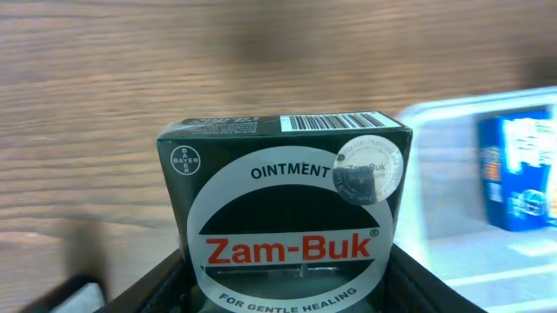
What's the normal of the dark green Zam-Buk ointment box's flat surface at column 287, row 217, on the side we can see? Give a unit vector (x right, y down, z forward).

(0.02, 0.29, -0.96)

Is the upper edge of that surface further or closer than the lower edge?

closer

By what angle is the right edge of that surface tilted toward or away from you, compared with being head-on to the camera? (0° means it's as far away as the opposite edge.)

away by 3°

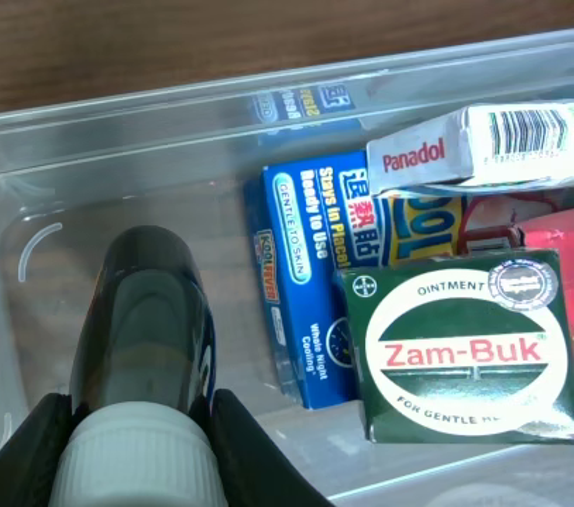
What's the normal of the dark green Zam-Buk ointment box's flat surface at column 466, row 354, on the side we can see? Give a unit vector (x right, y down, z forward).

(-0.06, 0.03, -1.00)

